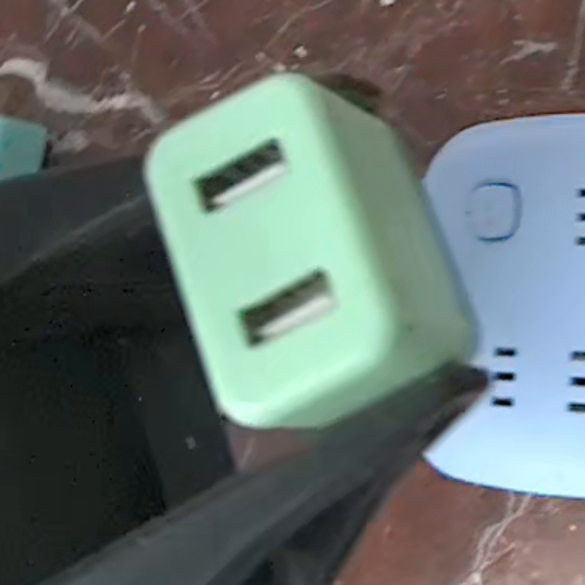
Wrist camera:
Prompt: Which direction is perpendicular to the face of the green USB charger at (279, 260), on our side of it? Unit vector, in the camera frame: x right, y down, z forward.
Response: x=-0.43, y=-0.06, z=-0.90

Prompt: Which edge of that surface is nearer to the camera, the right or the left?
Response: the right edge

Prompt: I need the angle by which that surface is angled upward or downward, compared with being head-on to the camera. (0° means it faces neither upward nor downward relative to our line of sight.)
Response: 6 degrees upward

